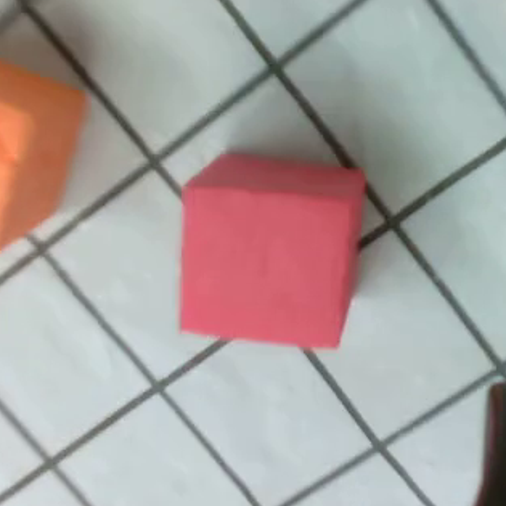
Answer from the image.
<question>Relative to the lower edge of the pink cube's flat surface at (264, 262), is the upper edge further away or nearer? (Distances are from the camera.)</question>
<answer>nearer</answer>
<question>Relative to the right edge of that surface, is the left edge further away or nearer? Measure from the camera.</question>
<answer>further away</answer>
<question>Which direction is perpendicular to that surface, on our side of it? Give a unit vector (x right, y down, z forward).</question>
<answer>(-0.19, 0.33, -0.92)</answer>
